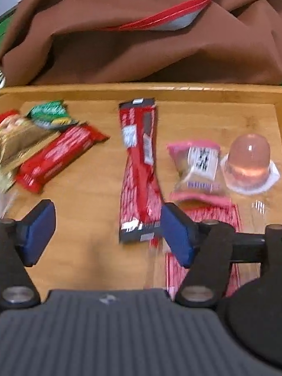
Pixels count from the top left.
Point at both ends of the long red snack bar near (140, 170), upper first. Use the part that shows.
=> (137, 98) and (141, 242)
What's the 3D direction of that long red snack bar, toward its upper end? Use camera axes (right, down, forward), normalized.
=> [-0.02, -0.80, 0.60]
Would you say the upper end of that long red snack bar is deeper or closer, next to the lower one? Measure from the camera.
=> deeper
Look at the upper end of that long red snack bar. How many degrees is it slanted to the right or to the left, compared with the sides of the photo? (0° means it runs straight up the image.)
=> left by 2°
